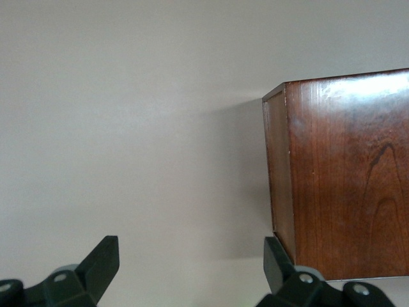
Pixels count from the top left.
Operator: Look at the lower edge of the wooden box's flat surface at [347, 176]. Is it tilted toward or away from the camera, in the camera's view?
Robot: Away
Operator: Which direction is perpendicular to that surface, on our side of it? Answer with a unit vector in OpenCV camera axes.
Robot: x=-0.06, y=0.09, z=-0.99
